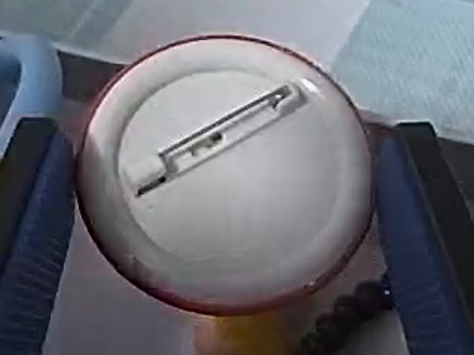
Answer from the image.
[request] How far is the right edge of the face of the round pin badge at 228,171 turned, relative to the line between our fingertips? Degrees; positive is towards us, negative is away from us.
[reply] 0
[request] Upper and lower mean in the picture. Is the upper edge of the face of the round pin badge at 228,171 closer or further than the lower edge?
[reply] further
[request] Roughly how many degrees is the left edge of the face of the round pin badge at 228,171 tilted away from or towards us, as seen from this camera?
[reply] 0°
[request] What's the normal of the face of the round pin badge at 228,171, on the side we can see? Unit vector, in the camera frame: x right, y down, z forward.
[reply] (0.01, -0.30, -0.95)
